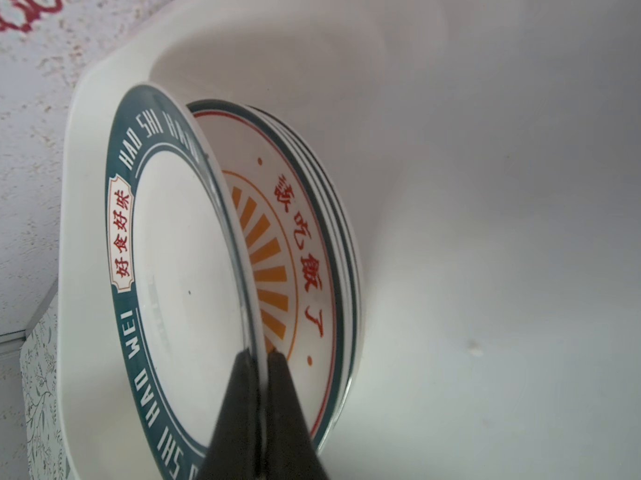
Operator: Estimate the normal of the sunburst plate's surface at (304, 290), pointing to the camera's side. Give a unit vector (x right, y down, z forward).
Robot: [-0.48, 0.09, -0.87]
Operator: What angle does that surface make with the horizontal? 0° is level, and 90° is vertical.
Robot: 3 deg
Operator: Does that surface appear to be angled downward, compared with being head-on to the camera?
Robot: yes
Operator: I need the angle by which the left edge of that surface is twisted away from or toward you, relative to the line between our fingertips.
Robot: away by 39 deg
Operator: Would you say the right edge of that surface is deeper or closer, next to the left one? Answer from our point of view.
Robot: closer
